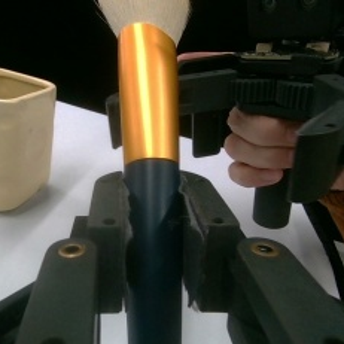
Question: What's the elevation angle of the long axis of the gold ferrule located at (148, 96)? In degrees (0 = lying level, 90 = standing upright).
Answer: 45°

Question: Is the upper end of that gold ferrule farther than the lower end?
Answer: yes

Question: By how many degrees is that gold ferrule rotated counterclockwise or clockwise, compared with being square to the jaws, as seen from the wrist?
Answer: 0°

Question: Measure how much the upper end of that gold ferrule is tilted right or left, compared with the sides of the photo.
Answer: 1° left

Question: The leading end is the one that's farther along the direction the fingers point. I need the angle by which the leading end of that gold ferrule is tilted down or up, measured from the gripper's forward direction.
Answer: 60° up

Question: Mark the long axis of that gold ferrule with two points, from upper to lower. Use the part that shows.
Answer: (146, 22) and (149, 163)

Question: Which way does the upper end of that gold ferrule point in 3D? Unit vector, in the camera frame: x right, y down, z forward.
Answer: [-0.03, -0.97, 0.24]

